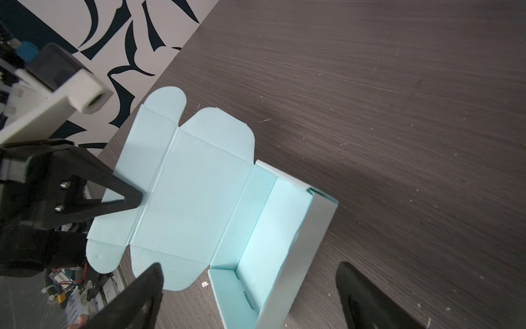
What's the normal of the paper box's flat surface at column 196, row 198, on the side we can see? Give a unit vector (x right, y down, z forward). x=0.36, y=0.16, z=-0.92
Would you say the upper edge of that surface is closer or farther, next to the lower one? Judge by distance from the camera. Closer
